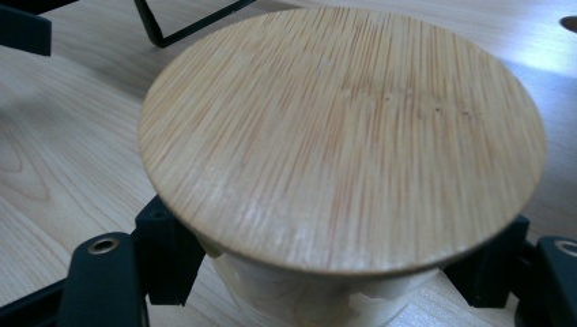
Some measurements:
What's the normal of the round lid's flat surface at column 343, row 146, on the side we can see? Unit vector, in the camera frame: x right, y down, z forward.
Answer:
(-0.01, -0.62, -0.79)
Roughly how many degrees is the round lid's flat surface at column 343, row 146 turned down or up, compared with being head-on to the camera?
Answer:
42 degrees up
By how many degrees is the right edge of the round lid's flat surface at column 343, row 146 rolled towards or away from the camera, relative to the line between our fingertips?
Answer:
1 degree towards
